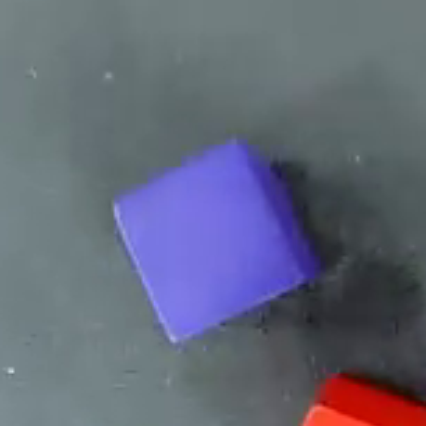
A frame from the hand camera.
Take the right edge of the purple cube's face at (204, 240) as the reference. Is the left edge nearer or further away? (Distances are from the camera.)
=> further away
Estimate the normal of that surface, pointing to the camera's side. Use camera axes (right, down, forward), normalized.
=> [-0.30, -0.07, -0.95]
